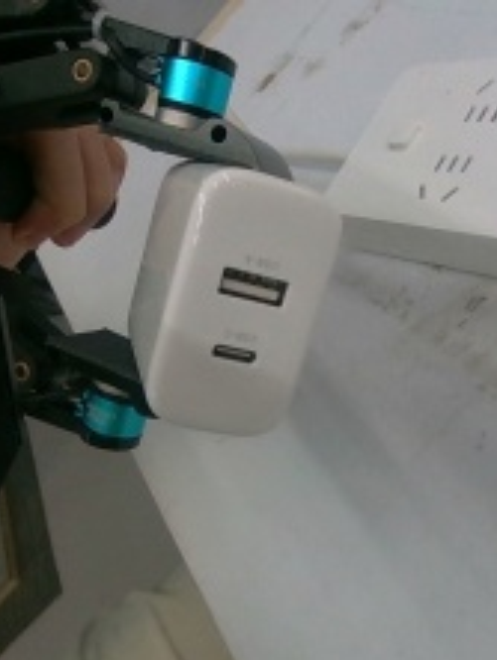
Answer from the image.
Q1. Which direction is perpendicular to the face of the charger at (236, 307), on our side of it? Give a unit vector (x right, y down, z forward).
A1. (0.12, 0.24, -0.96)

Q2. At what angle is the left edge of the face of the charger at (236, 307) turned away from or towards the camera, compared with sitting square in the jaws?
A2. towards the camera by 7°

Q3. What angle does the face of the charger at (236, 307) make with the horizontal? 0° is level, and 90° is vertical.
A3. 67°

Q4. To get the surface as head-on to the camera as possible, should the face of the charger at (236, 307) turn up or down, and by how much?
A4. turn it up by 12°

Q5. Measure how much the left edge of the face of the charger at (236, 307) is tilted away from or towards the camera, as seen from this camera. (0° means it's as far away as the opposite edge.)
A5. towards the camera by 6°

